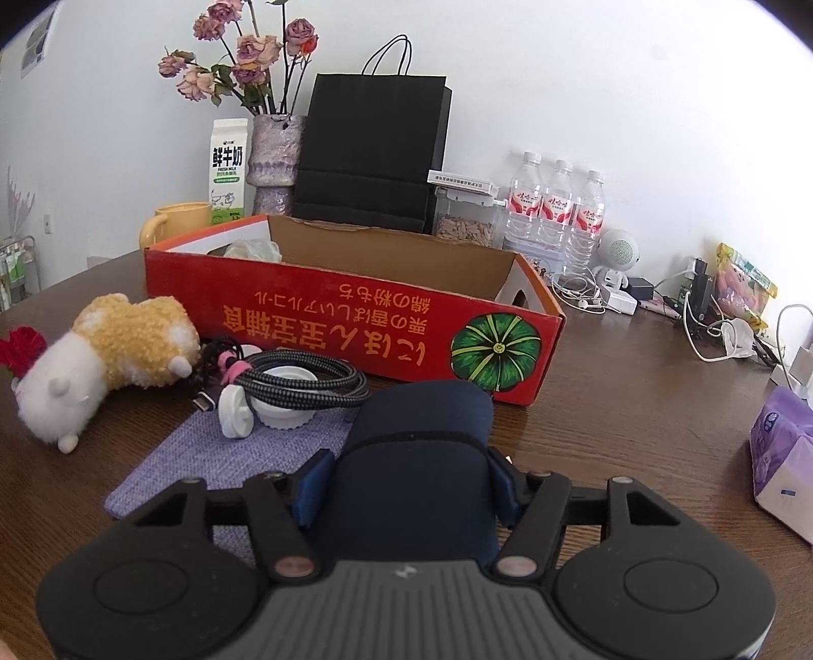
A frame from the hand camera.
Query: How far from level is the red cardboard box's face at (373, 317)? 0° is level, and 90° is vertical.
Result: 89°
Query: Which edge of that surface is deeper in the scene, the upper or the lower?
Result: The lower edge
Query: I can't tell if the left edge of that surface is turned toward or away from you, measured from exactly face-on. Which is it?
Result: Away from me
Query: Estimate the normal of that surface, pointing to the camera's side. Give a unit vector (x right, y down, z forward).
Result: x=-0.15, y=0.40, z=-0.90
